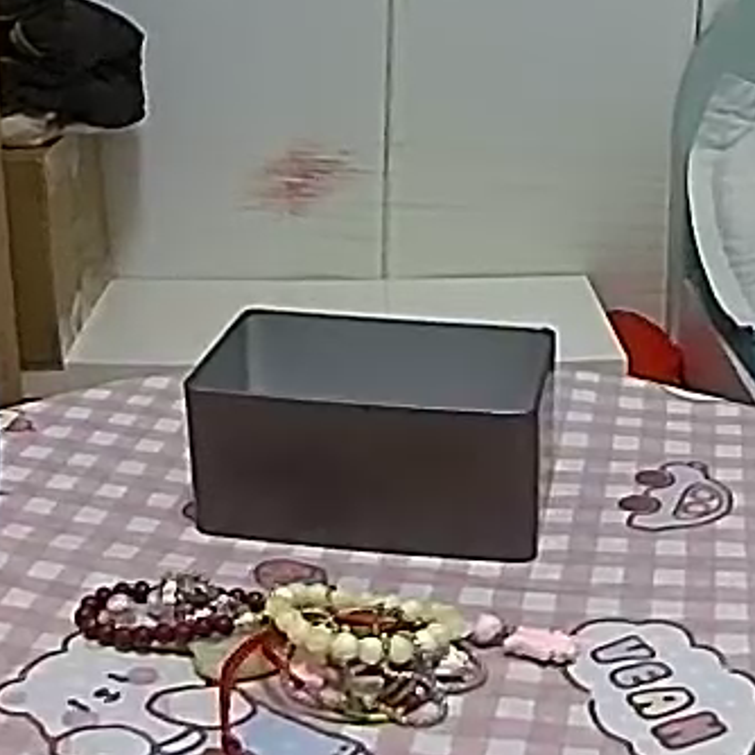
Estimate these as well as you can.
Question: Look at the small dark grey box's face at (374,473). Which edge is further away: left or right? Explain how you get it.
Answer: Normal (right, down, forward): [-0.19, 0.38, -0.90]
Result: the left edge

